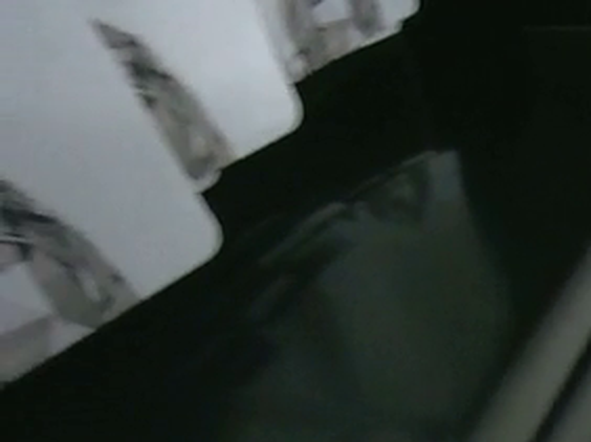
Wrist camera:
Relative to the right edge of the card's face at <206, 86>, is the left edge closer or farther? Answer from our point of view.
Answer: Closer.
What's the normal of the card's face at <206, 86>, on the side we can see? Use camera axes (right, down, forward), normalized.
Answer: [0.78, -0.04, -0.62]
